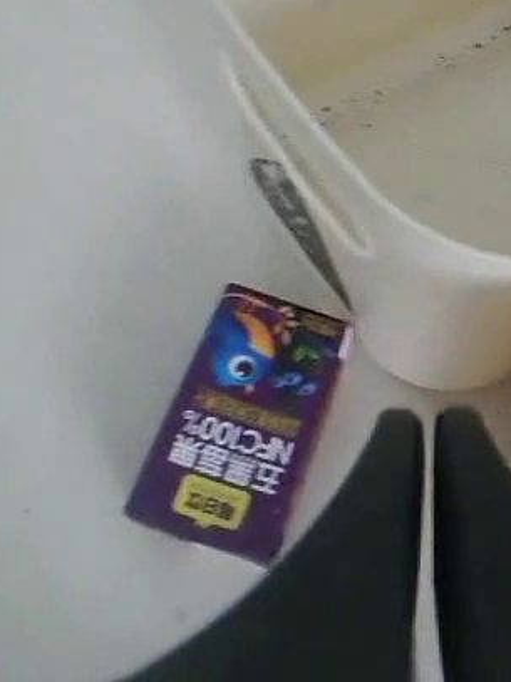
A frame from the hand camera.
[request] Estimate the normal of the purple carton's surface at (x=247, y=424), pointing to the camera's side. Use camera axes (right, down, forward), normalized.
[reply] [-0.08, -0.34, -0.94]
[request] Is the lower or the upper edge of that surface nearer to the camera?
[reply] The lower edge
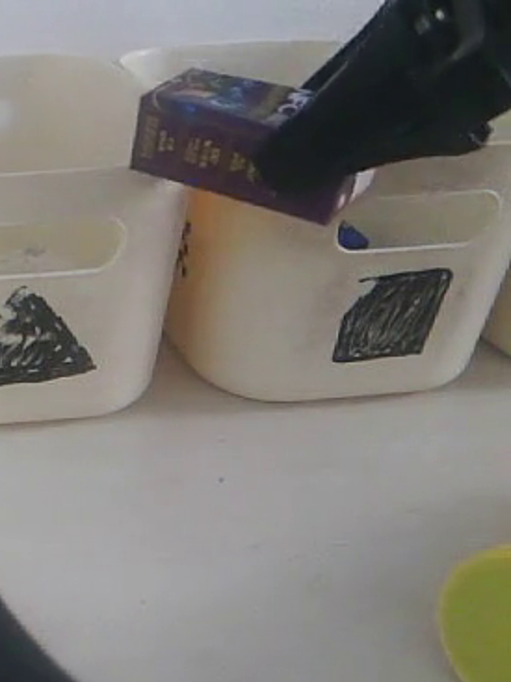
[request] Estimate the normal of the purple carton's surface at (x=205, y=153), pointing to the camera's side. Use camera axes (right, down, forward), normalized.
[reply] [-0.45, 0.42, -0.79]
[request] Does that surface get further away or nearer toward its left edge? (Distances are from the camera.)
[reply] Further away
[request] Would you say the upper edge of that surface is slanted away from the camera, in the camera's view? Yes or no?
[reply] No
